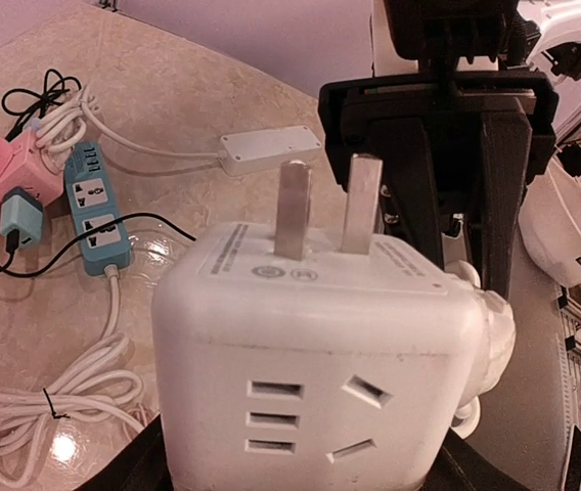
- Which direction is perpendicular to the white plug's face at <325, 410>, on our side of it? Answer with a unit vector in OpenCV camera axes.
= [0.02, 0.22, -0.98]
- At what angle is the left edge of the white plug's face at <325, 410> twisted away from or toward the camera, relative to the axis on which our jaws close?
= Toward by 1 degree.
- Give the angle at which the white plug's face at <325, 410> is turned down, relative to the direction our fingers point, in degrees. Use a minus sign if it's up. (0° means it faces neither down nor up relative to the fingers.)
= -13
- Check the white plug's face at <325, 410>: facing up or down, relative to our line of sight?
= Down.
